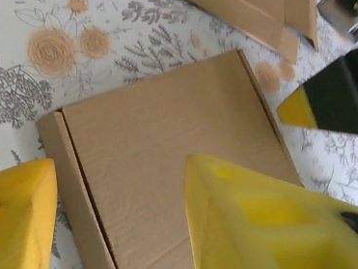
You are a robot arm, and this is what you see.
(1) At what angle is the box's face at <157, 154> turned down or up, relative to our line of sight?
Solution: Up by 7°
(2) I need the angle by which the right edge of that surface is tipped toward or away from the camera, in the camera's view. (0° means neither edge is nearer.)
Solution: Away by 36°
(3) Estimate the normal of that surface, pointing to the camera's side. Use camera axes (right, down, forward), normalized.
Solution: x=0.62, y=-0.14, z=-0.77
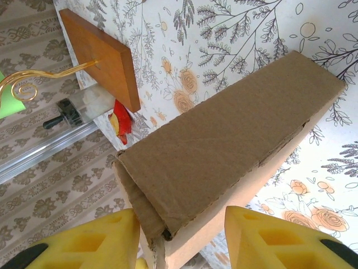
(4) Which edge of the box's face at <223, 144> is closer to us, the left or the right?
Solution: Left
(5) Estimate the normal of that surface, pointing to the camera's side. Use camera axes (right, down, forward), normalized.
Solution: x=0.07, y=-0.59, z=-0.81
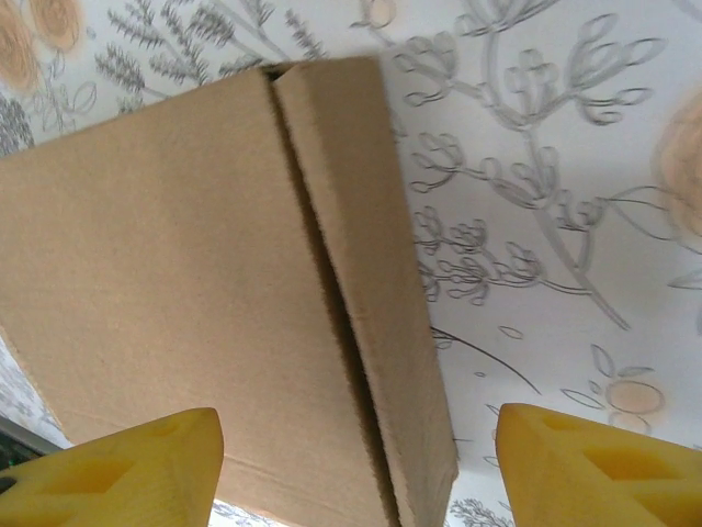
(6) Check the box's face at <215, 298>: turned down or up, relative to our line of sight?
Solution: Down
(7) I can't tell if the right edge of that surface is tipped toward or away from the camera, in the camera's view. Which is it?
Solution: Toward
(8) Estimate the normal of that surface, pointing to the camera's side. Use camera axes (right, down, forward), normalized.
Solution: x=-0.46, y=0.40, z=-0.79
